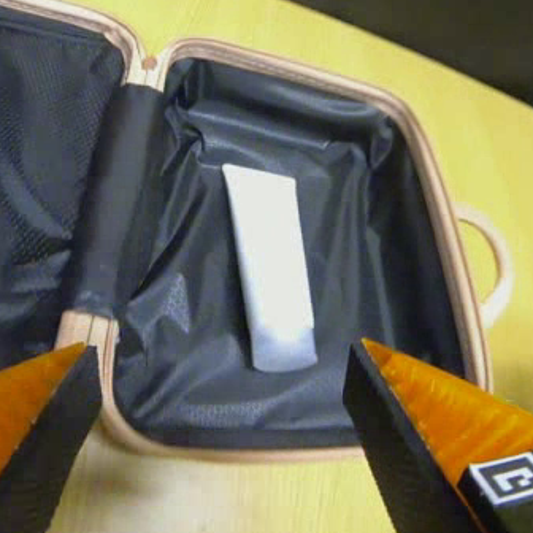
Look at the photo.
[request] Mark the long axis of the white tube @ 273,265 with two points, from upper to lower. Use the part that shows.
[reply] 257,159 and 288,370
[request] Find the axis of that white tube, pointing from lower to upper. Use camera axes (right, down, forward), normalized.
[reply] [-0.11, -0.87, 0.48]
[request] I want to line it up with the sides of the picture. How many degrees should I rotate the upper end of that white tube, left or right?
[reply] Turn it right by 8 degrees.
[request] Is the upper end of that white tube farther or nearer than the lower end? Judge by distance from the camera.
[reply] Farther.
